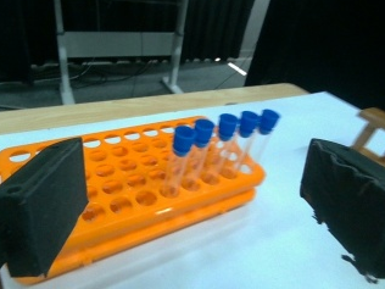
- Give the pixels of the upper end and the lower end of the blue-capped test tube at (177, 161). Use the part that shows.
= (187, 126) and (168, 197)
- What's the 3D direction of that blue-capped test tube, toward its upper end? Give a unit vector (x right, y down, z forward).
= x=0.25, y=-0.84, z=-0.48
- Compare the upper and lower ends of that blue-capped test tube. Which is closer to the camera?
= upper
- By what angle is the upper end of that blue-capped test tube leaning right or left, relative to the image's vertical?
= right by 15°
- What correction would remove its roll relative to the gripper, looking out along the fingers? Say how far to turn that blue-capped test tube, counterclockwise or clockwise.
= turn it counterclockwise by 12°
